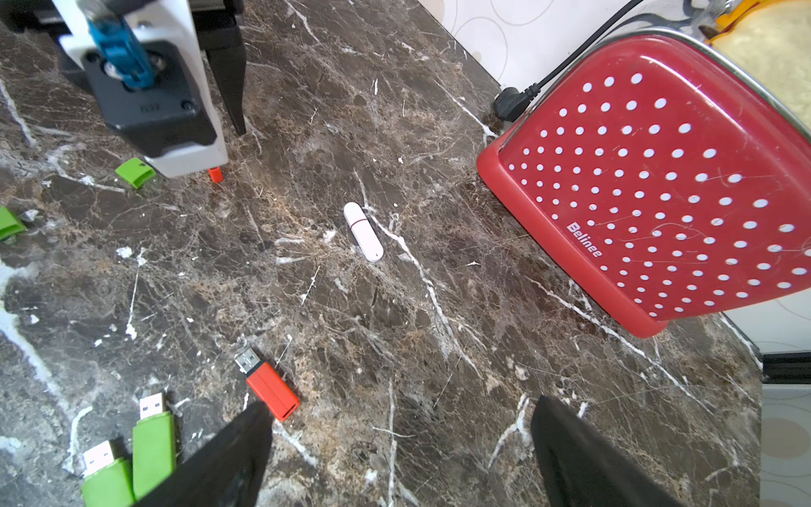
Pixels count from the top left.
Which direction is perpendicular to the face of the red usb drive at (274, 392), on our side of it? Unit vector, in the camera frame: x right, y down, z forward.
x=0.33, y=-0.38, z=-0.86

